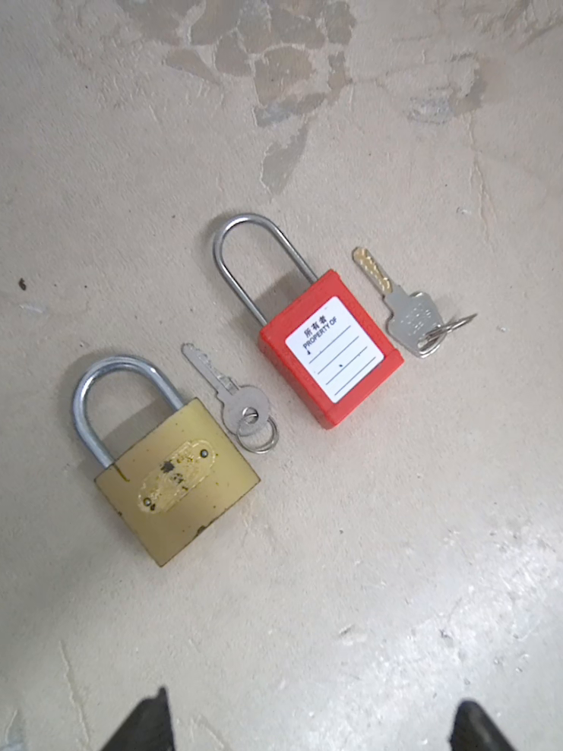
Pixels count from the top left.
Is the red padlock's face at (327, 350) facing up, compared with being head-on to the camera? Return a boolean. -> true
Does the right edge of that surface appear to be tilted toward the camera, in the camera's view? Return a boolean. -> false
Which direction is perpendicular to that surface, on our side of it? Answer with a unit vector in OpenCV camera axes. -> (0.08, -0.18, -0.98)
